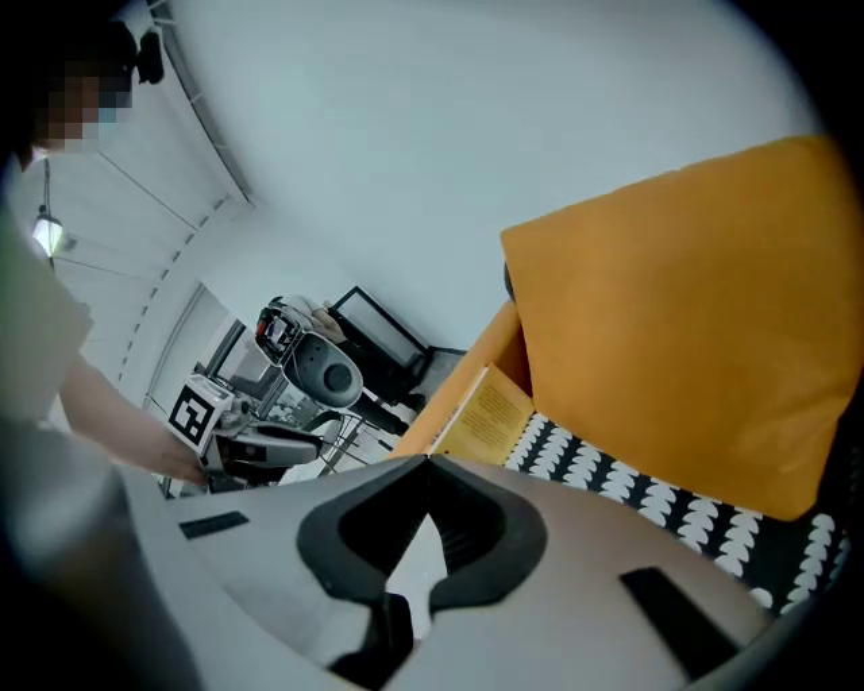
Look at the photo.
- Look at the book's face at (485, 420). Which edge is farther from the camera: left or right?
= the right edge
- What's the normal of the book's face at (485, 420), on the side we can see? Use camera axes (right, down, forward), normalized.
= [0.31, -0.11, -0.94]
